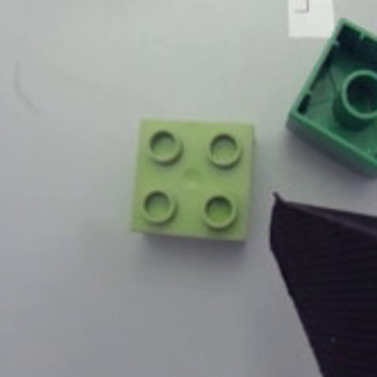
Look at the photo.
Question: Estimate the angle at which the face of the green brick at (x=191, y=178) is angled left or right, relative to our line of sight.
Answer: 6 degrees left

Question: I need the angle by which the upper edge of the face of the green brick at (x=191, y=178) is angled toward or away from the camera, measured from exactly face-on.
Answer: 5 degrees away from the camera

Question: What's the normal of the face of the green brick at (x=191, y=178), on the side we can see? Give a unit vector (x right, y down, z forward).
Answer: (-0.11, -0.08, -0.99)

